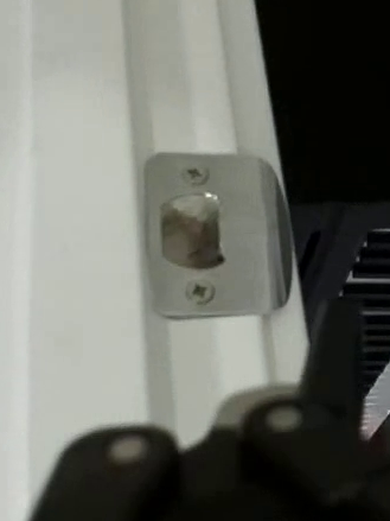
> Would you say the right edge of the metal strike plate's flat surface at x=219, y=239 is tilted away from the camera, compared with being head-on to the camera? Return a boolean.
True
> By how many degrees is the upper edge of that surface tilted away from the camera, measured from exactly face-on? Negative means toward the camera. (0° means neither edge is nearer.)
21
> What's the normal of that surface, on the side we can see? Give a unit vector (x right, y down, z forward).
[0.15, -0.32, -0.93]
